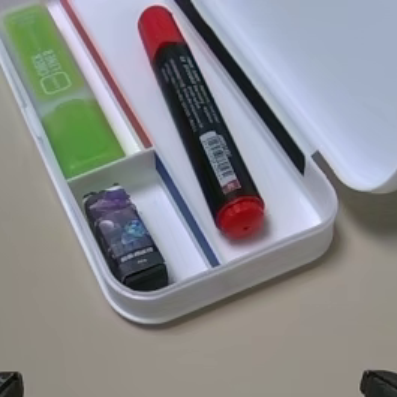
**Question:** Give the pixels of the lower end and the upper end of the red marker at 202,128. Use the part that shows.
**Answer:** 249,237 and 150,7

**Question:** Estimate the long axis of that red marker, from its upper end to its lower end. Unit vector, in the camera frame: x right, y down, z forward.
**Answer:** x=0.30, y=0.73, z=-0.62

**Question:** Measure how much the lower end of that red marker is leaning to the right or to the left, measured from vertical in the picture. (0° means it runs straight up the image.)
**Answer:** 23° to the right.

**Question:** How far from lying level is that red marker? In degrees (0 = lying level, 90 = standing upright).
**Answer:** 1°.

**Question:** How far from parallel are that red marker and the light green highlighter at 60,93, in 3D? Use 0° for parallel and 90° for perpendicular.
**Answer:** 8°.

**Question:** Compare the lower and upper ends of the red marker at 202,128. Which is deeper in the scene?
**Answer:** The upper end.

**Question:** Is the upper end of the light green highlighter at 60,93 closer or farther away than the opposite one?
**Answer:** Farther away.

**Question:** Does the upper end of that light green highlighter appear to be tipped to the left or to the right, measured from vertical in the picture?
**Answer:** To the left.

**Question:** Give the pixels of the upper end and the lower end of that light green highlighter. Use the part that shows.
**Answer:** 15,8 and 100,169

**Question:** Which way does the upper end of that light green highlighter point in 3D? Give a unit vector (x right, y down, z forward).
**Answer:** x=-0.43, y=-0.68, z=0.60

